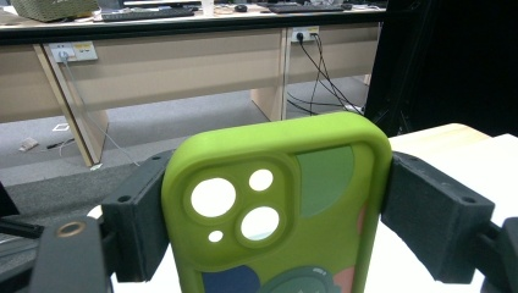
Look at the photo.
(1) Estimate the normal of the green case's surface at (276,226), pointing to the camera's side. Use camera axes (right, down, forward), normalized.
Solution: [0.20, 0.34, -0.92]
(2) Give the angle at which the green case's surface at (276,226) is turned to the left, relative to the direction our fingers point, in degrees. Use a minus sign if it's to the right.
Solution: -12
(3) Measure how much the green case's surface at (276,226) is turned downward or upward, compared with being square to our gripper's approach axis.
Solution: 2° down
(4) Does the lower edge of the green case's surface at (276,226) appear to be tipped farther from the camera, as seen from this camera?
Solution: Yes
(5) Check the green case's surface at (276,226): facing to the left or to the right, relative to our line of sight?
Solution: Right
